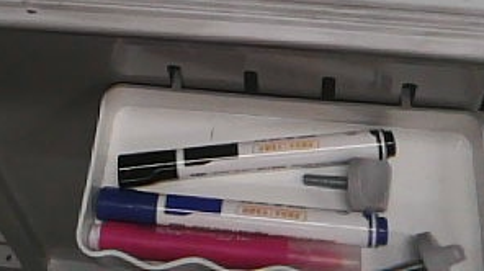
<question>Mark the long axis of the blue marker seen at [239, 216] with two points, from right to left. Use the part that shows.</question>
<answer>[386, 231] and [96, 203]</answer>
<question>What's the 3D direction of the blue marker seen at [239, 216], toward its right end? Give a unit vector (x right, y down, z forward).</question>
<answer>x=1.00, y=0.07, z=-0.05</answer>
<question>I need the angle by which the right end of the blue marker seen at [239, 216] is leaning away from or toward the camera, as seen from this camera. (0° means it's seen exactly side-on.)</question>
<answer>Toward by 2°</answer>
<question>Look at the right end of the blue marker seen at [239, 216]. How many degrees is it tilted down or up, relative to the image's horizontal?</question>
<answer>Down by 6°</answer>
